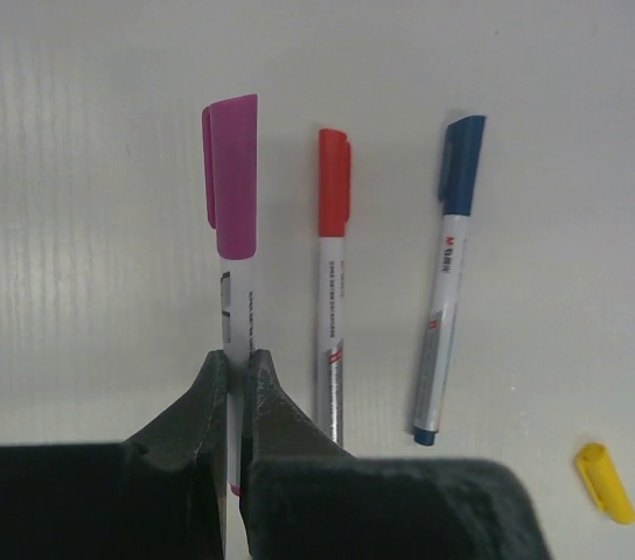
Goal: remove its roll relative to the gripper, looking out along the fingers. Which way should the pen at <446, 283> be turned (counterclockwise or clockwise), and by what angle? Turn it 7° counterclockwise
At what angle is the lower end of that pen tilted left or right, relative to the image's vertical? 7° left
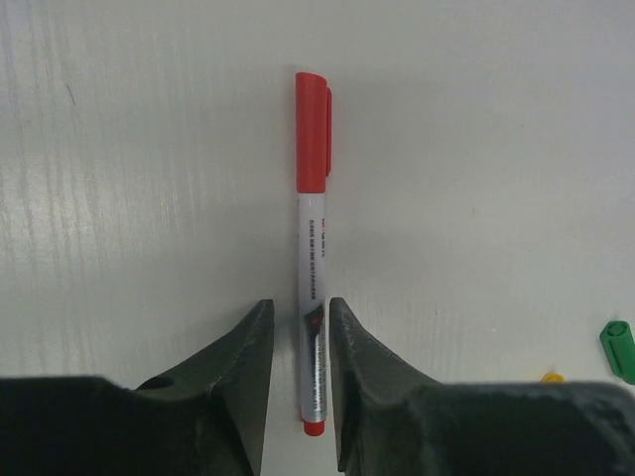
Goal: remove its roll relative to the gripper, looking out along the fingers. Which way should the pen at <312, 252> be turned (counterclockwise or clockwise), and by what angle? 0°
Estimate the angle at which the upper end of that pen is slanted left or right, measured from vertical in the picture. 0°
